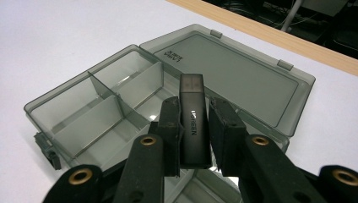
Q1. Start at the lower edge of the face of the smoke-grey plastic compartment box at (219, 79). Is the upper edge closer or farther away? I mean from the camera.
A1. Farther away

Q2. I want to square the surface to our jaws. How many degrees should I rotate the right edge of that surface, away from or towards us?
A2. Turn it towards us by 2 deg

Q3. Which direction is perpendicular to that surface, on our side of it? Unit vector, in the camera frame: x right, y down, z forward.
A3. [0.04, -0.59, -0.80]

